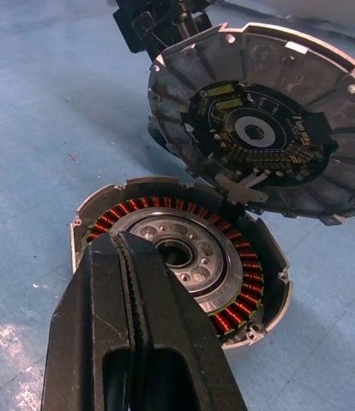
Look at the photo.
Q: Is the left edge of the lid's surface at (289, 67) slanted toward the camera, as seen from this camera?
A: no
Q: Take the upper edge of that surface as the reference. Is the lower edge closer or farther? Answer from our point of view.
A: farther
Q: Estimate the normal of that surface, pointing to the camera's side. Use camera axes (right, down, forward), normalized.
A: [-0.54, 0.78, -0.31]
